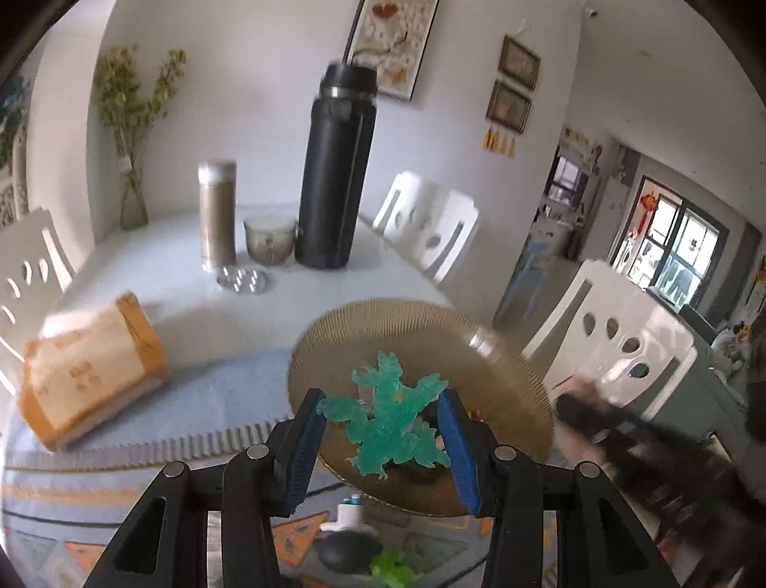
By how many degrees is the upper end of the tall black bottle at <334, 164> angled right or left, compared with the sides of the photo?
Right by 9 deg.
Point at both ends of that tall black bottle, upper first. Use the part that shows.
<354, 64> and <320, 268>
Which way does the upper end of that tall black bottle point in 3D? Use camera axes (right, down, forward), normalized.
(0.20, -0.86, -0.48)
